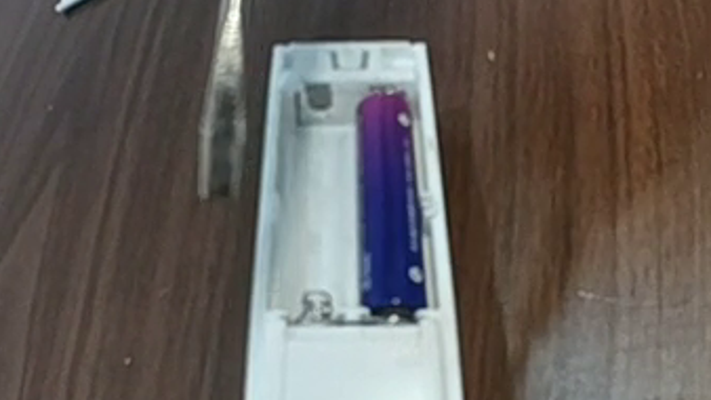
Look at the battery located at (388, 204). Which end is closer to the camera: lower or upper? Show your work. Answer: Ends: lower (395, 317); upper (381, 91)
Axis, upper to lower (right, down, forward): (0.02, 0.80, -0.60)
Result: lower
